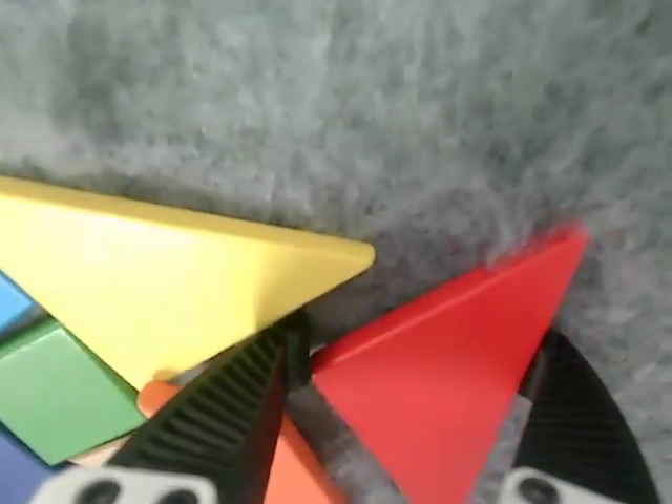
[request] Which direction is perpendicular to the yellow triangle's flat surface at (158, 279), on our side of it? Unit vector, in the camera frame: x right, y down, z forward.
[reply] x=-0.02, y=0.50, z=-0.87
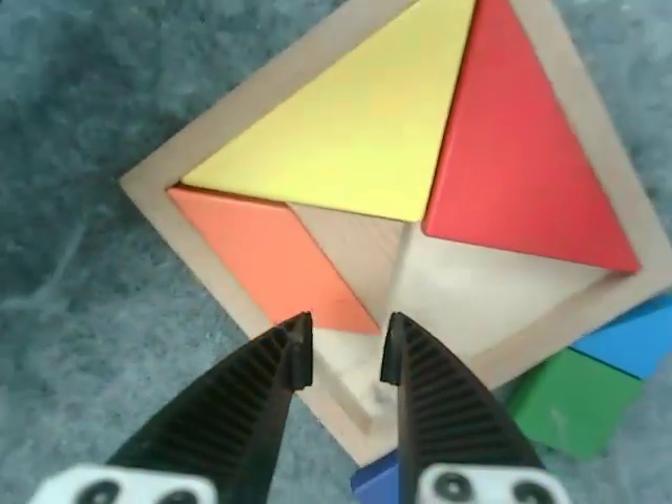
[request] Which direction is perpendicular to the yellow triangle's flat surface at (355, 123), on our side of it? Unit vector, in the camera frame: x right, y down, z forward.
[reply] x=0.01, y=0.28, z=-0.96
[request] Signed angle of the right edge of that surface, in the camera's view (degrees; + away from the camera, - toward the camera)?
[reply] 3
